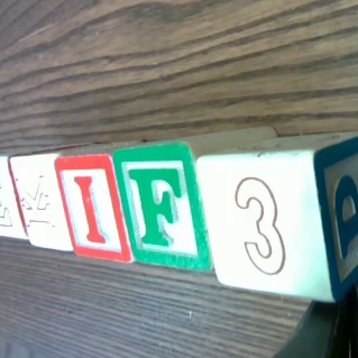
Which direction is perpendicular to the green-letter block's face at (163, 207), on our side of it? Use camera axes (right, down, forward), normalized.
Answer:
[-0.78, 0.22, -0.59]
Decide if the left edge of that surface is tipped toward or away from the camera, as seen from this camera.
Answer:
Away.
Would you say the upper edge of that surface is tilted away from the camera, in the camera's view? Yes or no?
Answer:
No.
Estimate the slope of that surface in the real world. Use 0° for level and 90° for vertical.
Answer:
0°.
